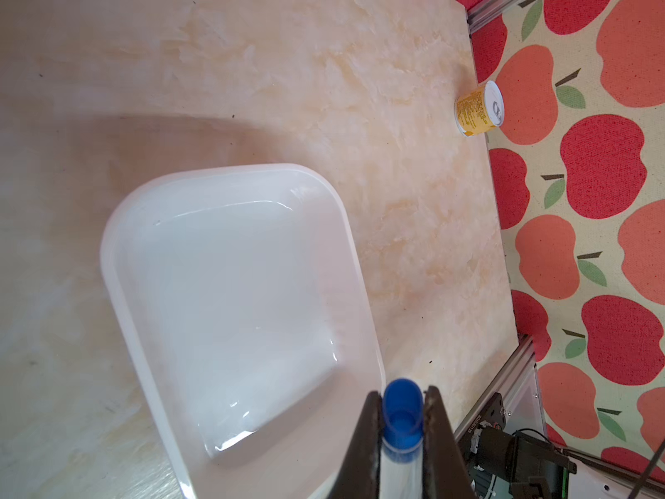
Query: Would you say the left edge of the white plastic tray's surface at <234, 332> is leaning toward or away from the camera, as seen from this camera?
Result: Toward the camera
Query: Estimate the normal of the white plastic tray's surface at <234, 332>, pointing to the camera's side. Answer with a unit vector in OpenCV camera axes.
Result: [0.52, -0.05, -0.85]
